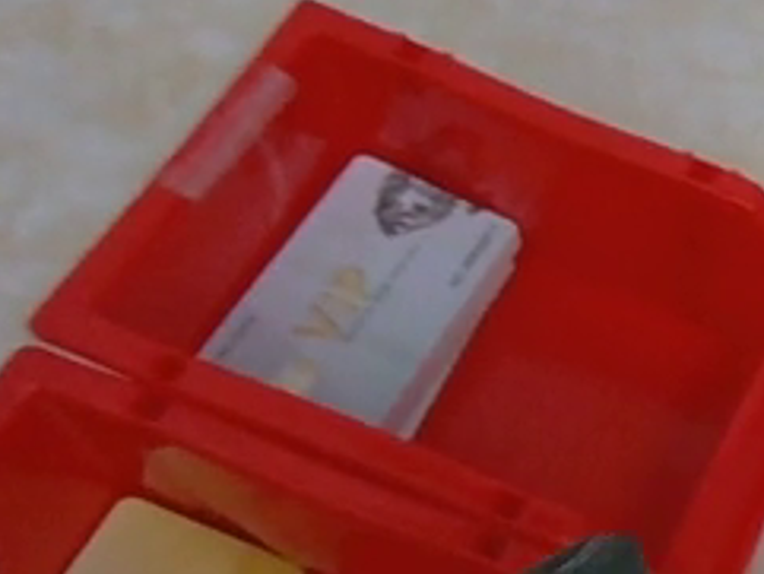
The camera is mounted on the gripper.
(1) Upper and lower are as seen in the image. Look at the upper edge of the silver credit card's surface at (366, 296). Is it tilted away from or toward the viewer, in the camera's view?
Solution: Away.
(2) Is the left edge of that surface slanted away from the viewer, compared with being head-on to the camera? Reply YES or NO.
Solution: YES
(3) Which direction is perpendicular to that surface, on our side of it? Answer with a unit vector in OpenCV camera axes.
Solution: x=-0.13, y=-0.48, z=-0.87
